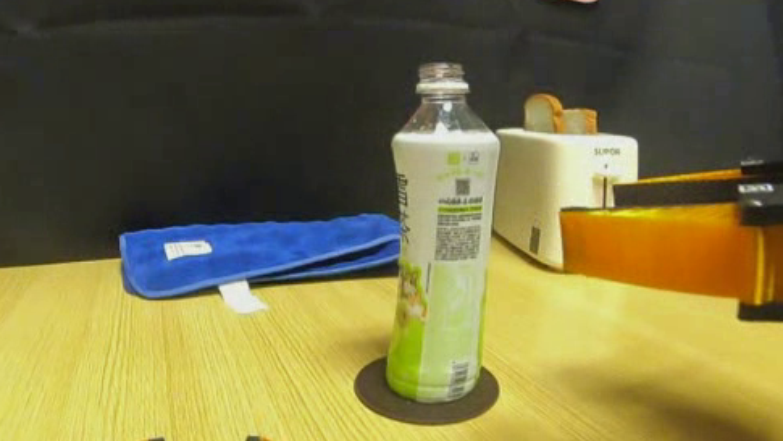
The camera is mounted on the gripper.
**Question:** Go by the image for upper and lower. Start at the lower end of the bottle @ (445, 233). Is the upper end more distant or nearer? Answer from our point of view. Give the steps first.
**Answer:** Ends: upper (440, 63); lower (428, 402)
Axis, lower to upper (right, down, forward): (0.00, -0.98, -0.22)
Result: nearer

